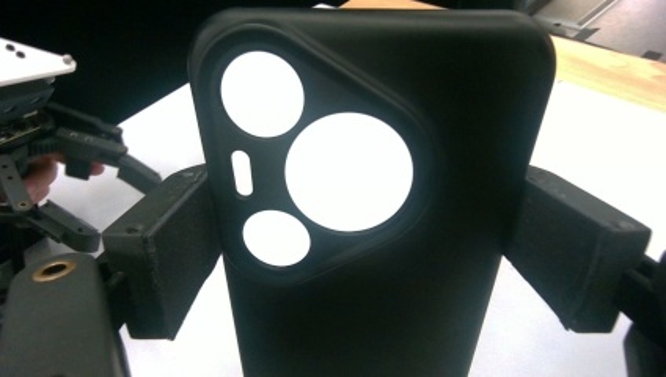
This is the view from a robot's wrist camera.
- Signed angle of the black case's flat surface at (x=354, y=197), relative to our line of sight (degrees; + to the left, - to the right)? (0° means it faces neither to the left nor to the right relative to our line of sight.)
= 0
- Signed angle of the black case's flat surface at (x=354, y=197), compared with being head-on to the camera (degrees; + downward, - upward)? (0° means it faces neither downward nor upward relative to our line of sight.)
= 23
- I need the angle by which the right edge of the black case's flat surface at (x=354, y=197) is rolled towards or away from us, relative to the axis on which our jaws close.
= Towards us by 3°.
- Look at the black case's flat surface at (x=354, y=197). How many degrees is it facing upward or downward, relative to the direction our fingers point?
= Downward by 3°.
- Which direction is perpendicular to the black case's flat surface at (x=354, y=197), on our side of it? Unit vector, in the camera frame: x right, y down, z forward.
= (-0.05, 0.36, -0.93)
